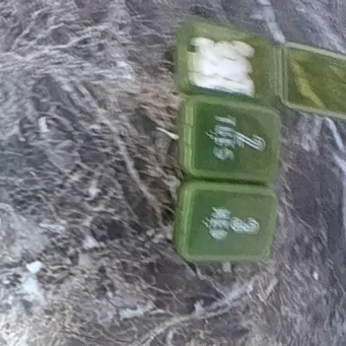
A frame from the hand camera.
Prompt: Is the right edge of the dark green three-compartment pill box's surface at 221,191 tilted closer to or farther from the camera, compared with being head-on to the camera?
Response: farther

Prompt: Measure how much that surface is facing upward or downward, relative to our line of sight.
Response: down by 7 deg

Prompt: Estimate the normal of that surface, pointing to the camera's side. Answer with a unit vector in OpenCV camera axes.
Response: (0.35, 0.05, -0.94)

